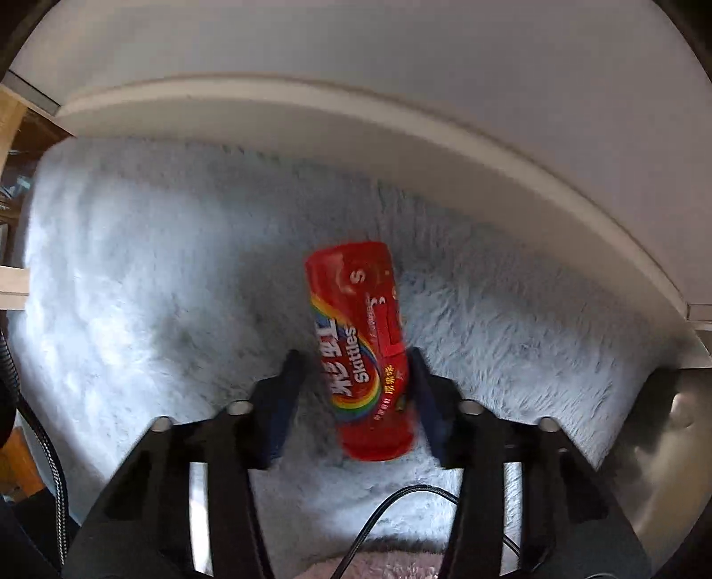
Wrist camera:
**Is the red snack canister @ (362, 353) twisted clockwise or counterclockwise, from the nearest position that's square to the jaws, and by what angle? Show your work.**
Ends: upper (344, 244); lower (380, 461)
Axis, lower to upper (right, down, forward): x=-0.16, y=-0.98, z=-0.11
Fingers: x=-0.01, y=-0.27, z=0.96
Result: 10 deg counterclockwise

